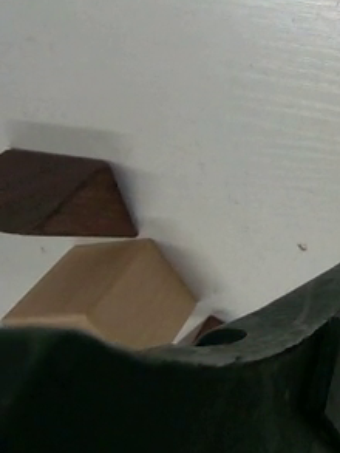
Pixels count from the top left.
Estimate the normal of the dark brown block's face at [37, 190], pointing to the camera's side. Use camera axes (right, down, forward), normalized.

x=-0.28, y=-0.69, z=-0.67

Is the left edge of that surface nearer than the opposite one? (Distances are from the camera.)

No

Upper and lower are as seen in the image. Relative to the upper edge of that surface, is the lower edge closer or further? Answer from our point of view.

Closer

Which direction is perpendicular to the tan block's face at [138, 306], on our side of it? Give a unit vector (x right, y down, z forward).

x=0.71, y=-0.03, z=-0.71

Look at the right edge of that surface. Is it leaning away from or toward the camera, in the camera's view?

Away

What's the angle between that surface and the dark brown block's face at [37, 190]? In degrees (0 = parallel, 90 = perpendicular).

73 degrees

